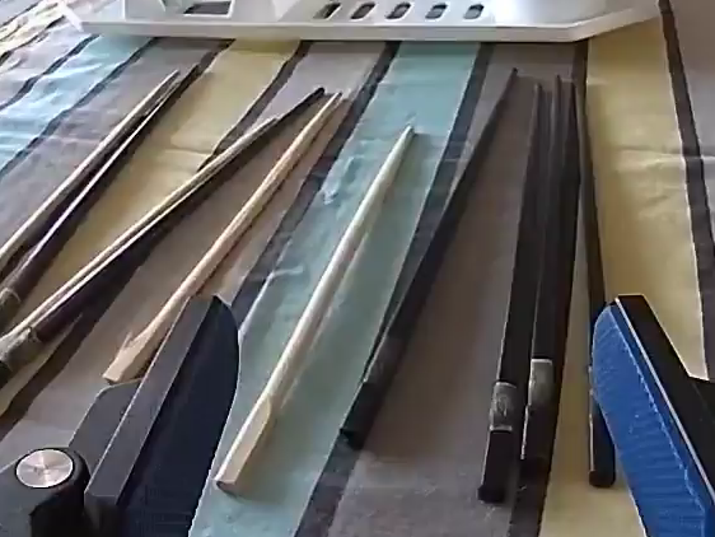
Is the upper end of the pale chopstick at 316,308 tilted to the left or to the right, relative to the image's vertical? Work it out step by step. Ends: upper 410,125; lower 223,488
Result: To the right.
